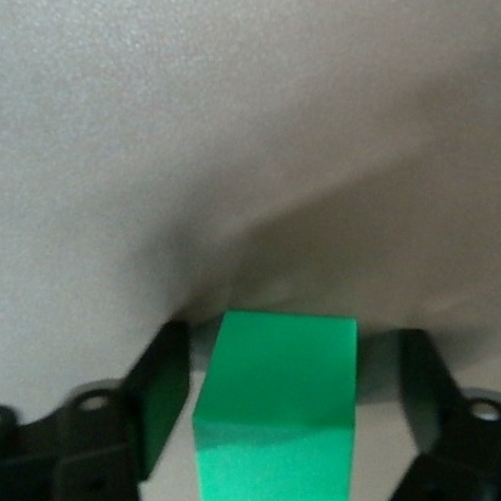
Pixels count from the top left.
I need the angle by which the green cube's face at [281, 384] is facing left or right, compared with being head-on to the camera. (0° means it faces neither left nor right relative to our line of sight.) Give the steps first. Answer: Normal (right, down, forward): x=-0.06, y=-0.72, z=-0.69
Result: 2 degrees left
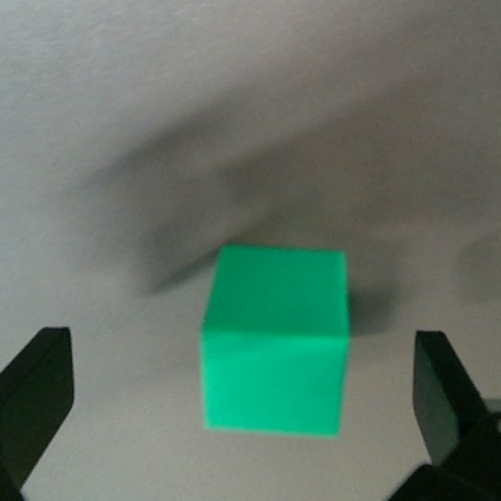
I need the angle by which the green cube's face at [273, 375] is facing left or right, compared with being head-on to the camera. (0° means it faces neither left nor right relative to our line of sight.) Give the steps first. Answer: Normal (right, down, forward): x=-0.13, y=0.53, z=-0.84
Result: 8 degrees left
